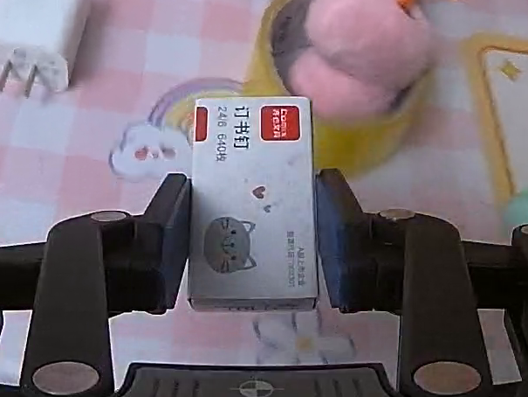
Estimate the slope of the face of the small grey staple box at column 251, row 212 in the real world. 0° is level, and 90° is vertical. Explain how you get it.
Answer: Normal (right, down, forward): (-0.03, -0.34, -0.94)
Up: (0.19, -0.47, -0.86)
Result: 15 deg
